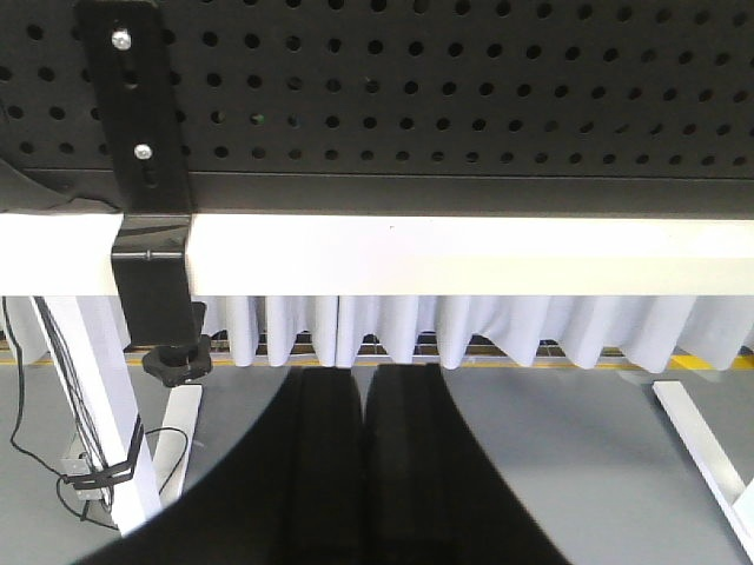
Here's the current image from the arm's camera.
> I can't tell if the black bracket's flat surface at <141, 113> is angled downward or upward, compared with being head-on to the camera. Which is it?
down
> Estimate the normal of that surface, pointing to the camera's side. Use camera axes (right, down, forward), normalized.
(0.12, 0.63, -0.77)
